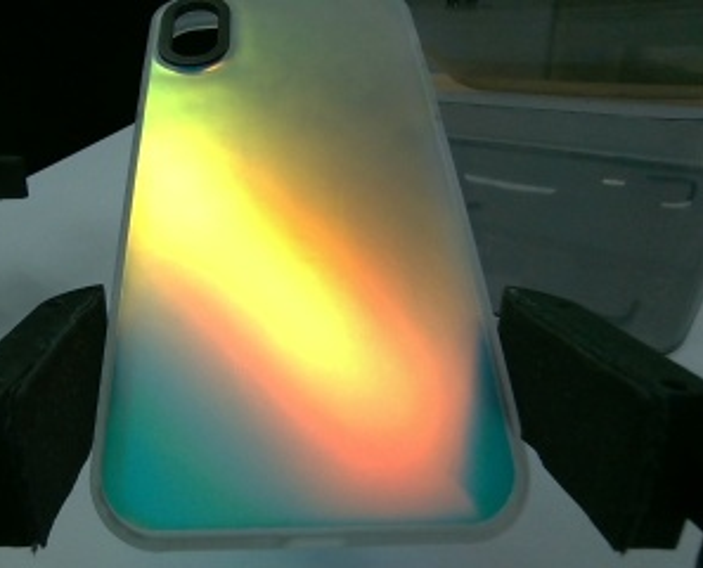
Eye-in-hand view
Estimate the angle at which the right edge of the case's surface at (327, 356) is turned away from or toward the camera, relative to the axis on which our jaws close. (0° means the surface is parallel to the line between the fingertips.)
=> 6° toward the camera
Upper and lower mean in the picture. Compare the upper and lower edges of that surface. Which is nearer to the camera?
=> the lower edge
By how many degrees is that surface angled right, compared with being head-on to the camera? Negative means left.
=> 2
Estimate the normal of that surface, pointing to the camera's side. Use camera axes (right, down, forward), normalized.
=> [0.08, -0.38, -0.92]
